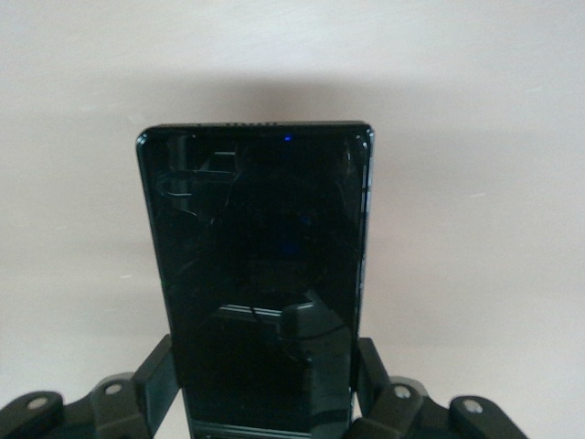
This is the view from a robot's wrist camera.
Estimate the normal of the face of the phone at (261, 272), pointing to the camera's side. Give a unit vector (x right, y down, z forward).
(-0.04, 0.36, -0.93)

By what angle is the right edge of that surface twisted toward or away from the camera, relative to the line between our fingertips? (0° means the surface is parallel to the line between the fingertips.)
Toward the camera by 3°.

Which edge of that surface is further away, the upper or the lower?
The lower edge.

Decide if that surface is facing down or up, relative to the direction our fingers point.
Down.

